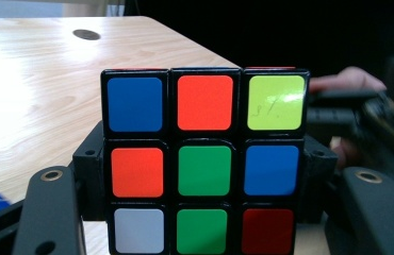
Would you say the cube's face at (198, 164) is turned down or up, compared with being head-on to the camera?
down
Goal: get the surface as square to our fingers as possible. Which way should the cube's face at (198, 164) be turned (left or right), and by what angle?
turn it 5° right
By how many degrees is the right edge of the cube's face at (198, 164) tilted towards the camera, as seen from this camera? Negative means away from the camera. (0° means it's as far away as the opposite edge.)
-3
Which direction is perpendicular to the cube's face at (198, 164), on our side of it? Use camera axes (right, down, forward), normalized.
x=0.04, y=0.12, z=-0.99
